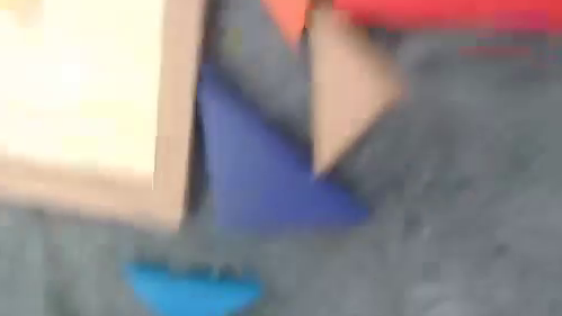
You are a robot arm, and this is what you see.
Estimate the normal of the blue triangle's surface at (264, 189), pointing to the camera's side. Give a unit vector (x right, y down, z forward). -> [-0.12, 0.30, -0.95]
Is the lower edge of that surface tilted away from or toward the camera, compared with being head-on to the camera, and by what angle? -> away by 21 deg
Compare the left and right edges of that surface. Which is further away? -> left
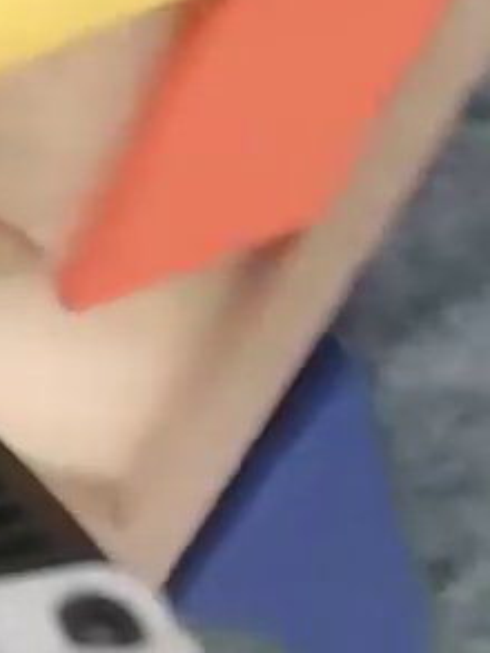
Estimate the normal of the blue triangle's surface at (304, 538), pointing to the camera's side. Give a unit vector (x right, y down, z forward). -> [0.36, 0.49, -0.79]
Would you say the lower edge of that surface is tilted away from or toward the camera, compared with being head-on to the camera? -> away
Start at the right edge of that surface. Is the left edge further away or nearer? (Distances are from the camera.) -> nearer
